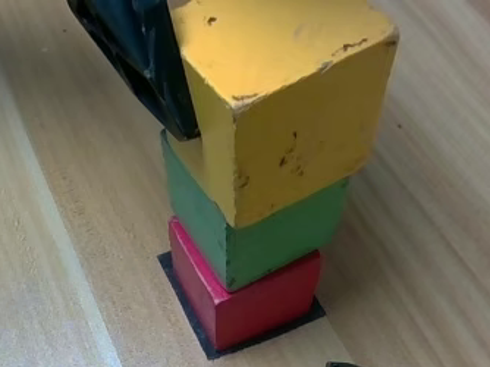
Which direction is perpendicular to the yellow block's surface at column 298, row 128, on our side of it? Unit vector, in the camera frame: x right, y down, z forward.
[0.51, 0.57, -0.65]

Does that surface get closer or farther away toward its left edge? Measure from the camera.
Closer

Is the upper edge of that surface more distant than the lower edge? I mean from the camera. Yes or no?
No

